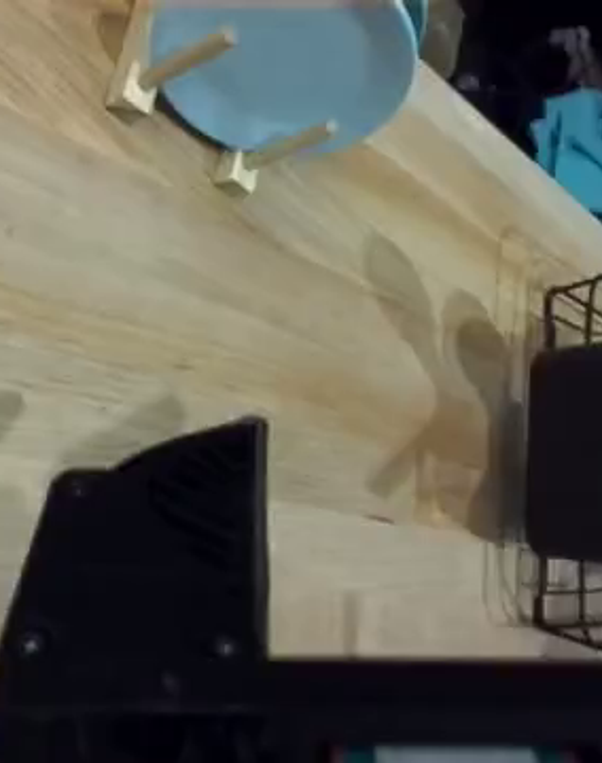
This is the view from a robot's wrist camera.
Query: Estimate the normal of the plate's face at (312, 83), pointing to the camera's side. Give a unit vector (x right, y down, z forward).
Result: (-0.05, 0.92, -0.40)
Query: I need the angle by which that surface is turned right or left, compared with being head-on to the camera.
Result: left by 3 degrees
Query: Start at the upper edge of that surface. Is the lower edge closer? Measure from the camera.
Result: no
